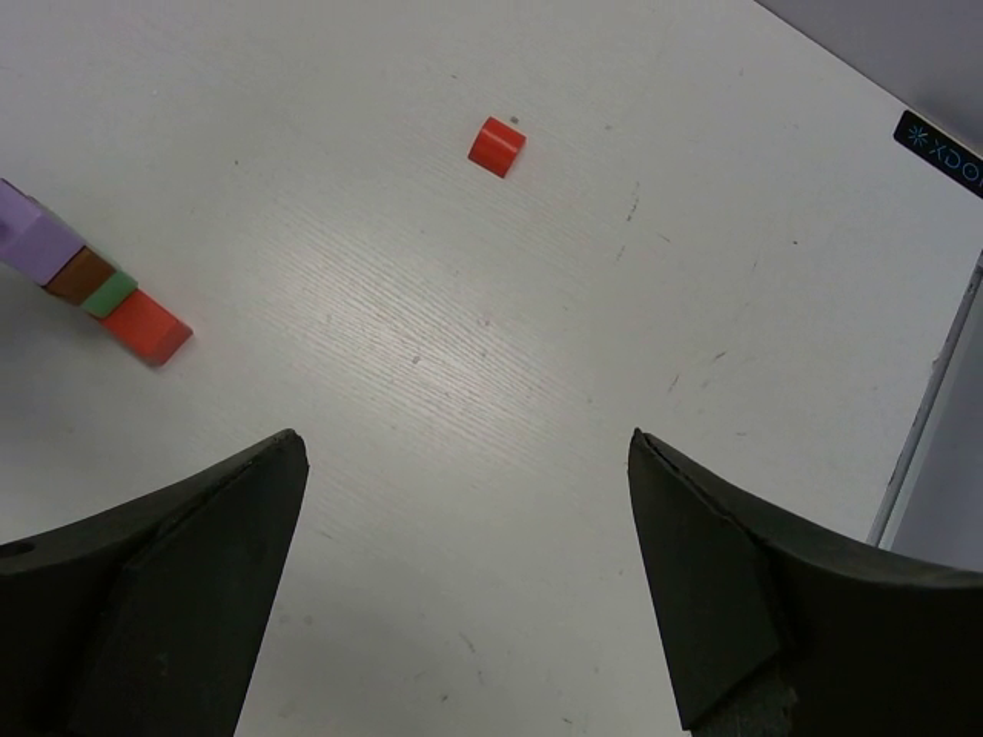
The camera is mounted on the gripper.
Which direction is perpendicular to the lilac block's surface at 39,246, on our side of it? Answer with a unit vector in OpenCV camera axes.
(0.77, 0.48, -0.43)
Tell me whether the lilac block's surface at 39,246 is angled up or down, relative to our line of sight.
Down
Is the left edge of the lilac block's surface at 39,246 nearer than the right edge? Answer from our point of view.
Yep
